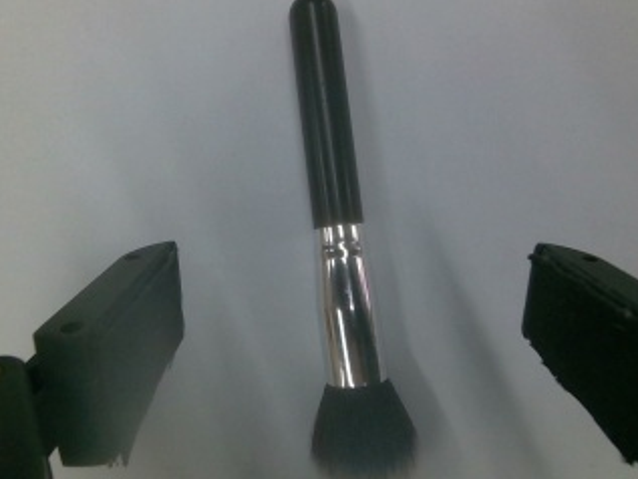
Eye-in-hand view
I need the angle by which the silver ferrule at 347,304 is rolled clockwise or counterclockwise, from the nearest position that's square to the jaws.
6° counterclockwise
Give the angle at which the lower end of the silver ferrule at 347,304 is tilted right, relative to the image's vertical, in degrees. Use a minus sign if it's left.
6
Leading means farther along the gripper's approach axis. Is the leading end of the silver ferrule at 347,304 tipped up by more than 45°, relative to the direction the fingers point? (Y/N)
Y
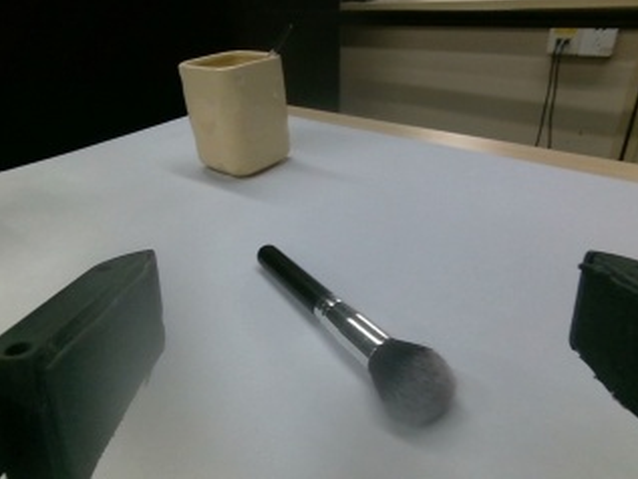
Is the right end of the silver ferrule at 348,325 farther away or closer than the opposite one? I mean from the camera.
Closer
